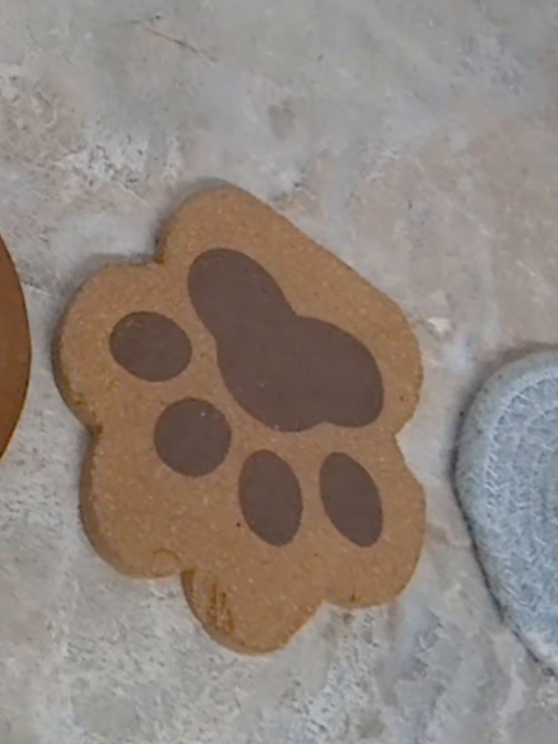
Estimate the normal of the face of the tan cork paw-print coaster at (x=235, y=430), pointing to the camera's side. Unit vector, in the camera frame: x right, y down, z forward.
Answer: (0.54, -0.34, -0.77)
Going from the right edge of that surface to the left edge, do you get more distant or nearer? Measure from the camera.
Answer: nearer
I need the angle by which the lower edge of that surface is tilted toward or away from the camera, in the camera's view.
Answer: toward the camera by 20°
